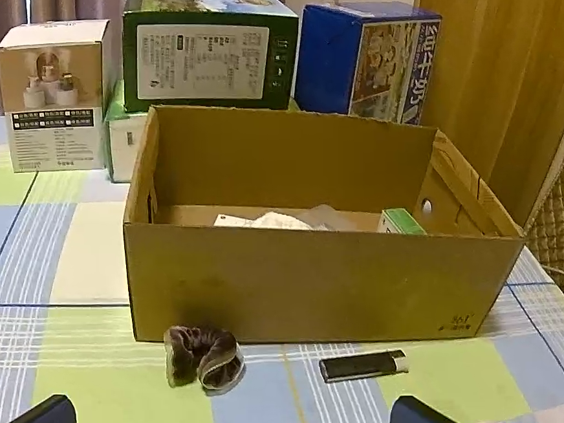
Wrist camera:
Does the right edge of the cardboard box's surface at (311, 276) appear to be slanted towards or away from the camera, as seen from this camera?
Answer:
Away from the camera
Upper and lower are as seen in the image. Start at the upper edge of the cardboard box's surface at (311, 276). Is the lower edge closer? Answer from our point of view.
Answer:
No
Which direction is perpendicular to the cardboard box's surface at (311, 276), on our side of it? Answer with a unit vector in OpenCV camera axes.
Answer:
x=0.13, y=0.58, z=-0.81
